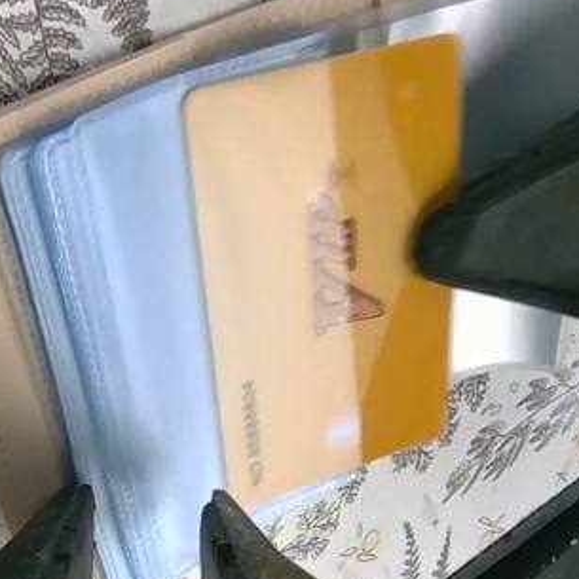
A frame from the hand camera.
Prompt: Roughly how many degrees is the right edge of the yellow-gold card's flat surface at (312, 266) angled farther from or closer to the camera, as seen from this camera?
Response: Farther by 40 deg

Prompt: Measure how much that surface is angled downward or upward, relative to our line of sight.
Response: Down by 17 deg

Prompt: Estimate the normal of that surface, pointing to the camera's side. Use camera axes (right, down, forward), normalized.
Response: (0.60, 0.25, -0.76)

